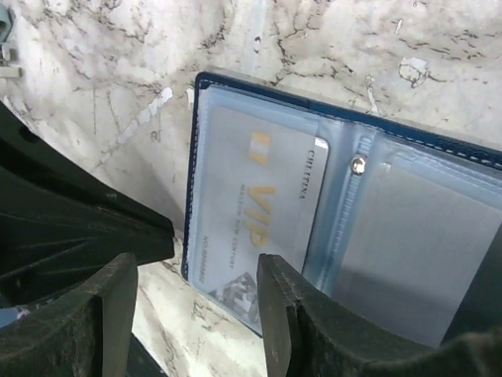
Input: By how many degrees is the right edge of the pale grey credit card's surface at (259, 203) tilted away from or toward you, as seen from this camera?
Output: toward me by 40°
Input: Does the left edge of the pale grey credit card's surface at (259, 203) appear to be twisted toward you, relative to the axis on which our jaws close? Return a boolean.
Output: false
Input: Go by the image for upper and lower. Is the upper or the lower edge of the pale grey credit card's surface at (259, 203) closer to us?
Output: the upper edge
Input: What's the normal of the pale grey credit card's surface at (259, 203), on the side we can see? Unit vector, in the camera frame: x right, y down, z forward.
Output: (-0.63, 0.22, -0.74)
